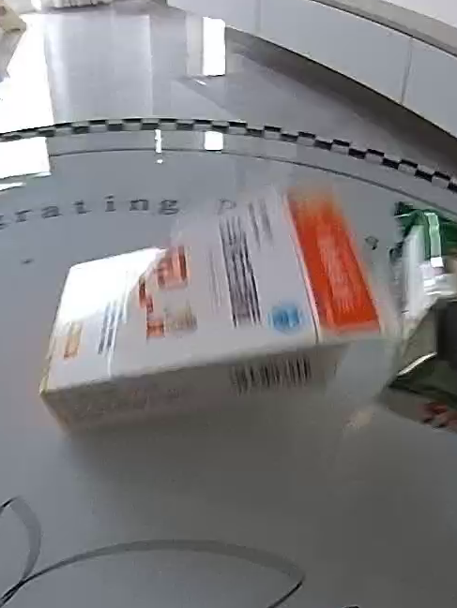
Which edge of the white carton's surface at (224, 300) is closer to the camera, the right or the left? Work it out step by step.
Normal (right, down, forward): [-0.22, -0.63, -0.74]
Result: right

